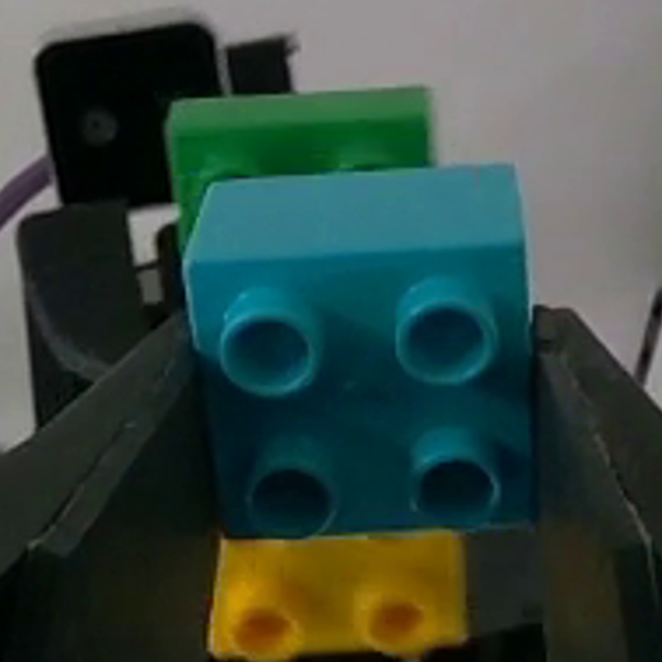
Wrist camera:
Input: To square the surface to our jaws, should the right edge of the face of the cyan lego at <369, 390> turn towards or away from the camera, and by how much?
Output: turn it 1 degree away from the camera
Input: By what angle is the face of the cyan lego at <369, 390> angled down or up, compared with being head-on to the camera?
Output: 29 degrees down
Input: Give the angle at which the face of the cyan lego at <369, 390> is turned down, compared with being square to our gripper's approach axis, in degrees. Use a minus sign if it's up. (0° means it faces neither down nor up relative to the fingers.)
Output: -30
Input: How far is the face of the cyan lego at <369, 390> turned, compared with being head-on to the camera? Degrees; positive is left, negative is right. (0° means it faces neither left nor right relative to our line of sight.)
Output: 4
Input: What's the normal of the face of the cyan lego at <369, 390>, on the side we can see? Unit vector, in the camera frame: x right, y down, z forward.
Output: [-0.08, 0.45, -0.89]
